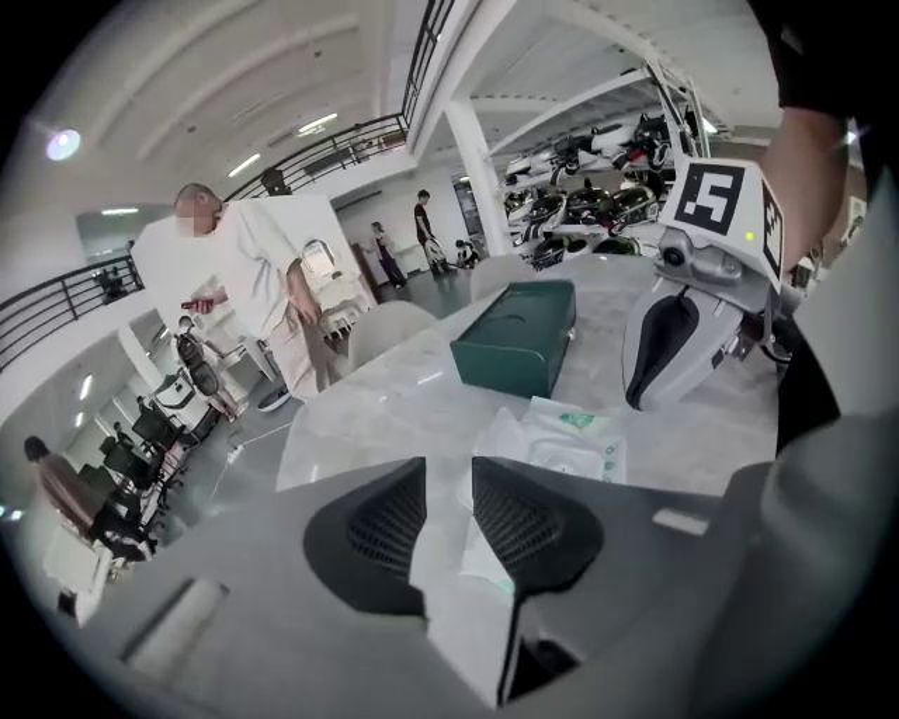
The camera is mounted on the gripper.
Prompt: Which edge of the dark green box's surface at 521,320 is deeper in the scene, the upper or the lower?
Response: Upper

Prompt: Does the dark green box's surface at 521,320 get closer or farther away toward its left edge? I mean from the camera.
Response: Farther away

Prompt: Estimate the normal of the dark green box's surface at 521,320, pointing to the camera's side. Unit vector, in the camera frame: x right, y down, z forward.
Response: (-0.27, -0.80, -0.54)

